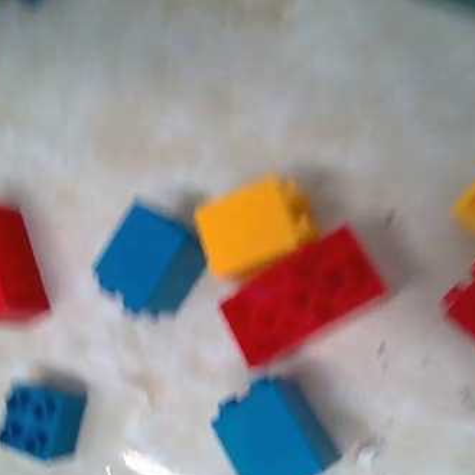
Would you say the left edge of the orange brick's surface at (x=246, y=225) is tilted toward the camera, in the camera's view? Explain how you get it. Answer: Normal (right, down, forward): (-0.38, -0.22, -0.90)
Result: no
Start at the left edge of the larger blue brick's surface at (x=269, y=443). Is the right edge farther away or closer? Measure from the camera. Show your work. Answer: Normal (right, down, forward): (-0.39, -0.21, -0.90)
Result: closer
